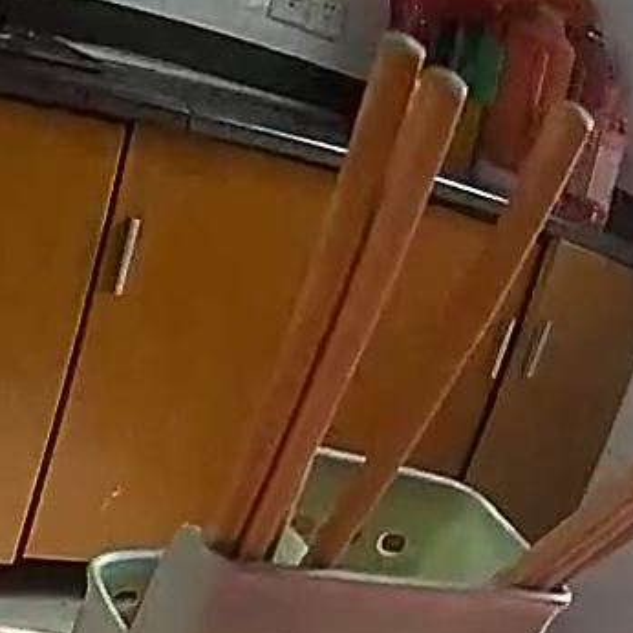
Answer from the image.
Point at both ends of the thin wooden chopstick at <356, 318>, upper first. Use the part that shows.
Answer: <448, 71> and <244, 560>
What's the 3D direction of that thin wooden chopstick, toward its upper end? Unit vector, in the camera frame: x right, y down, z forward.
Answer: [0.30, -0.70, -0.65]
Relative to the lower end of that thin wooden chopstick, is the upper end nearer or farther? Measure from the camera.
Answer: nearer
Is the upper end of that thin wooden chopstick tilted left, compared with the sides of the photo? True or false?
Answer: false
